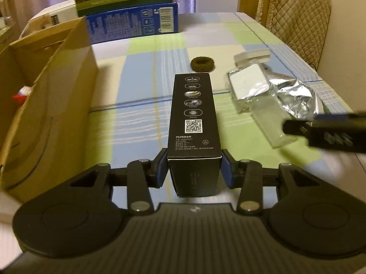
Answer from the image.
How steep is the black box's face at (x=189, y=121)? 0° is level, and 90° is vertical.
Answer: 4°
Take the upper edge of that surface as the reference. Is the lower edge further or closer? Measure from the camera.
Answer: Closer
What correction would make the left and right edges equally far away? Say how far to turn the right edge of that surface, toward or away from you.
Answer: Turn it away from me by 4°
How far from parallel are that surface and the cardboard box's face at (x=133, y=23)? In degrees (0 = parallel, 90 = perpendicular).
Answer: 87°
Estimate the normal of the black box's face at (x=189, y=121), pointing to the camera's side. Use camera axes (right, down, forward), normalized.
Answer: (-0.08, -0.63, -0.78)
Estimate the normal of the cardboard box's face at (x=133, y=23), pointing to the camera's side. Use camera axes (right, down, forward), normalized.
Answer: (0.14, 0.79, -0.59)
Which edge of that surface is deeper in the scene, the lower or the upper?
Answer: The lower edge
